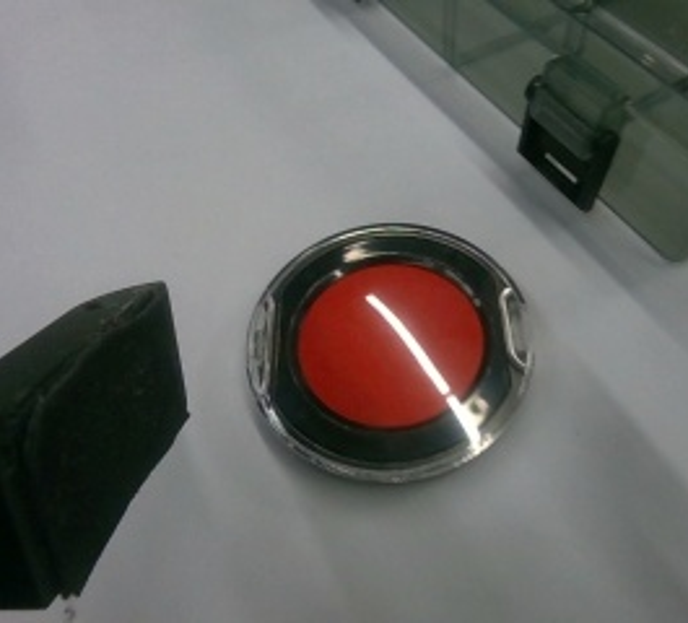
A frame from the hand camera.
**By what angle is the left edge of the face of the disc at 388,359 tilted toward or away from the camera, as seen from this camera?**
away from the camera by 3°

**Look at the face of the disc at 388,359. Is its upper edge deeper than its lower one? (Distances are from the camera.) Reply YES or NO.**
YES

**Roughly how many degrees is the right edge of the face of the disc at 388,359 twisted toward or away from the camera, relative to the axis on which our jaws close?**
0°

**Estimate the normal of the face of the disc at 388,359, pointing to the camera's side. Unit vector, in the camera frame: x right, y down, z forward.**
x=-0.11, y=-0.48, z=-0.87

